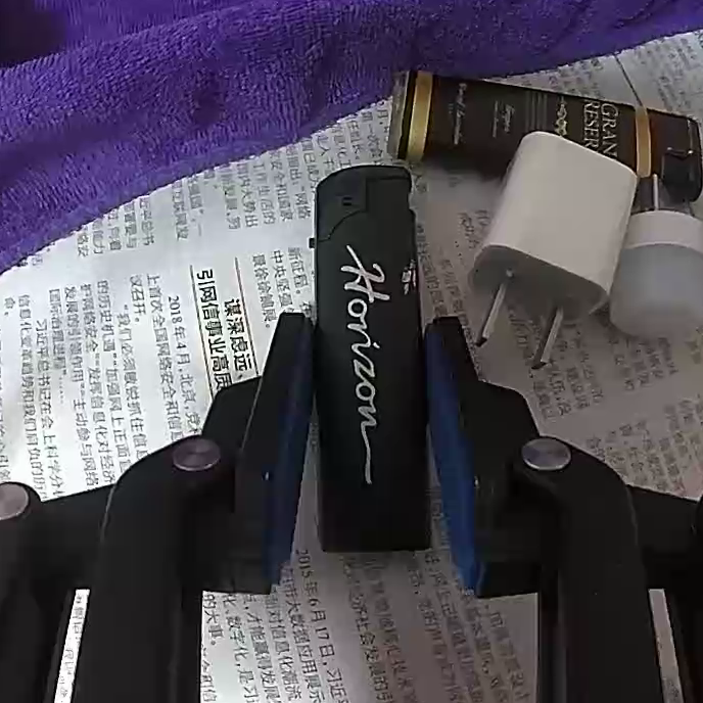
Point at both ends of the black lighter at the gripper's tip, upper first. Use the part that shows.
<360, 165> and <377, 552>

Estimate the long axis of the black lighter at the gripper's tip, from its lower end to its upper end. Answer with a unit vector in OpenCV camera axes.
x=-0.03, y=-0.98, z=0.18

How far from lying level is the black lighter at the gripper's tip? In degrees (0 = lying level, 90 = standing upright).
0°

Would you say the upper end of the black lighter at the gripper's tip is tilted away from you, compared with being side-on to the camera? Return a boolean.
true

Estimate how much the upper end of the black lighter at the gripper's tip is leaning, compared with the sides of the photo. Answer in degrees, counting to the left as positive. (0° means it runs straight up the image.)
3

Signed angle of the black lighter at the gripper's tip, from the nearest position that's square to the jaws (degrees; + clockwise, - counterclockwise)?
-3

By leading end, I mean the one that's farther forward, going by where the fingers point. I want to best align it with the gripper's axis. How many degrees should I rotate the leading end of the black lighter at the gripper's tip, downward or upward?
turn it 48° down

